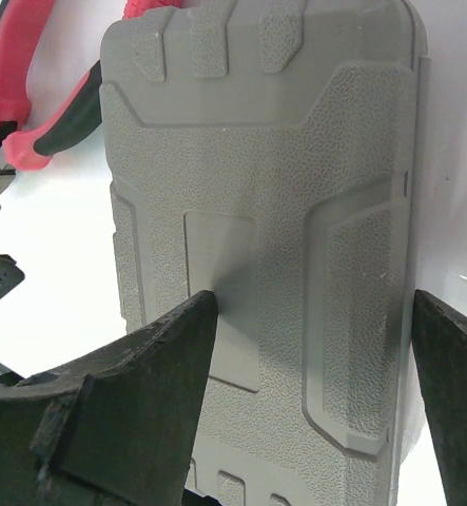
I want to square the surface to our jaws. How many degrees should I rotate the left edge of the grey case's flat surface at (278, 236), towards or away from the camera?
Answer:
Turn it 25° towards the camera.
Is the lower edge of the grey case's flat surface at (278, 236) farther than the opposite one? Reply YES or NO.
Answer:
YES
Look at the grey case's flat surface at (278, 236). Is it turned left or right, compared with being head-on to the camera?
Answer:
Left.
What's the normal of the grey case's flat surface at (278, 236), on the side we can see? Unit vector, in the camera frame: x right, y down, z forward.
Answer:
(-0.59, 0.21, -0.78)
